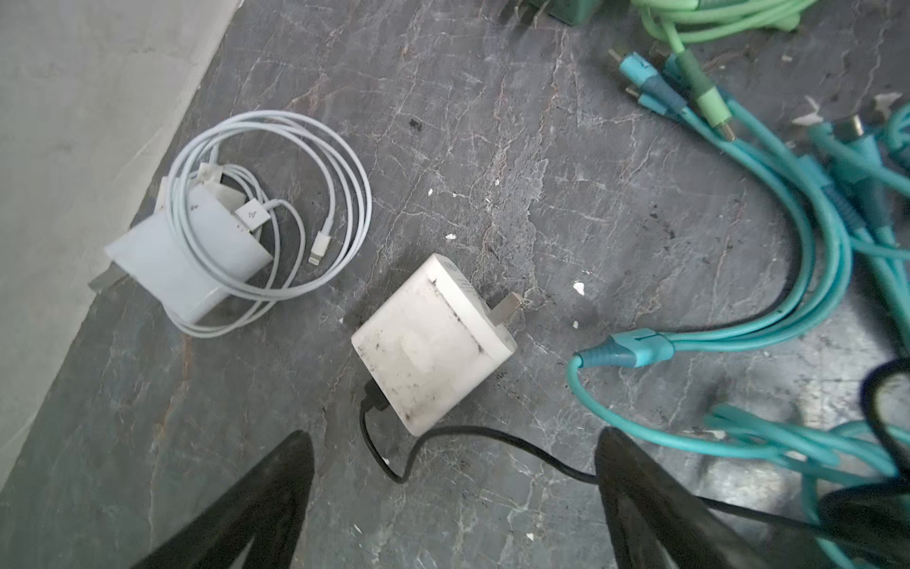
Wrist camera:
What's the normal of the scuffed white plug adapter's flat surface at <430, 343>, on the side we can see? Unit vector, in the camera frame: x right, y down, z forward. [-0.28, -0.02, -0.96]
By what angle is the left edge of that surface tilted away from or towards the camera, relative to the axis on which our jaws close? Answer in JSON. {"direction": "away", "degrees": 17}
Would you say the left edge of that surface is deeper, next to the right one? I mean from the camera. yes
